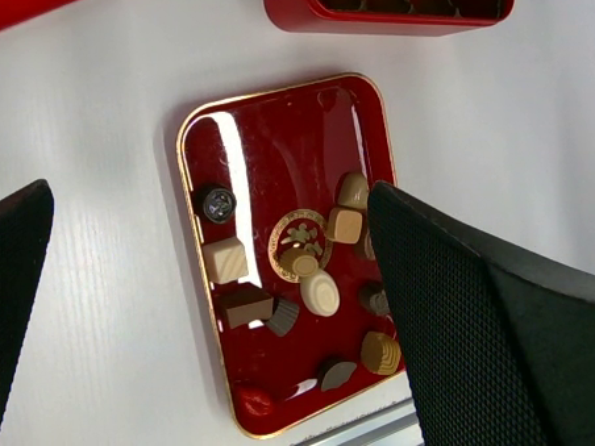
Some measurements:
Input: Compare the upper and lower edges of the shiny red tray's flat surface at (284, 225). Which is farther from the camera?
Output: Lower
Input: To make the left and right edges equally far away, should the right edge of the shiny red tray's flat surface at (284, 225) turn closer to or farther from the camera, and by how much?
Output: Turn it 29° closer to the camera
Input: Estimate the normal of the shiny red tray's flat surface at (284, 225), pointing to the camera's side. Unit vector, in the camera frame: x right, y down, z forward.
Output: (0.50, 0.17, -0.85)
